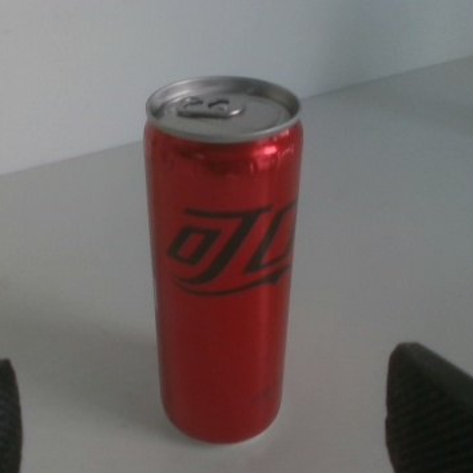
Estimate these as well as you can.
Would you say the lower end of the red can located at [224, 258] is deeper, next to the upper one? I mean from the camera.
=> yes
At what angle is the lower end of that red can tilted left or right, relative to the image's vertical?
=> 0°
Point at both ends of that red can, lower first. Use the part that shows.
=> [223, 442] and [225, 77]
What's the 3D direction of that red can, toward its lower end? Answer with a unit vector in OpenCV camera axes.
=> [-0.01, 0.81, 0.59]
